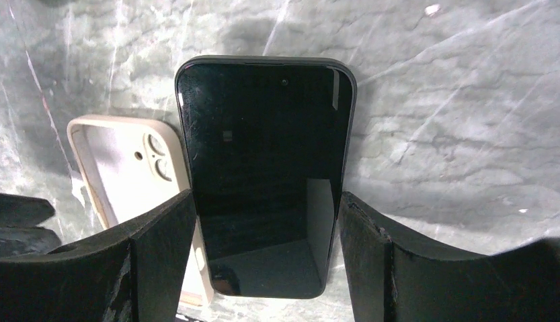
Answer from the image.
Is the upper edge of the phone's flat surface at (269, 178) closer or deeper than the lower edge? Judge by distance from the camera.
closer
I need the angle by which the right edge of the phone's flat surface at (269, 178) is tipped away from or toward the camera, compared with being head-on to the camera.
7 degrees toward
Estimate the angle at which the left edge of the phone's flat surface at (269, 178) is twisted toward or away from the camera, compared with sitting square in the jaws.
3 degrees away
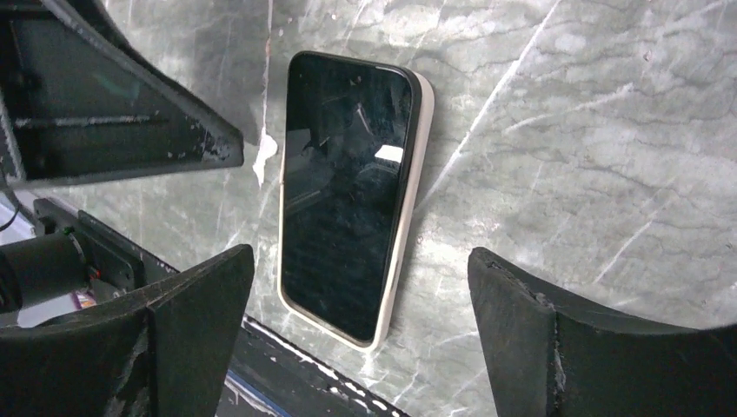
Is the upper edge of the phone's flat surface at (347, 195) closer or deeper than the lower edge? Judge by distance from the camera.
closer
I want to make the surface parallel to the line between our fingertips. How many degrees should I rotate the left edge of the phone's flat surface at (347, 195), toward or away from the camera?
turn it 31 degrees toward the camera
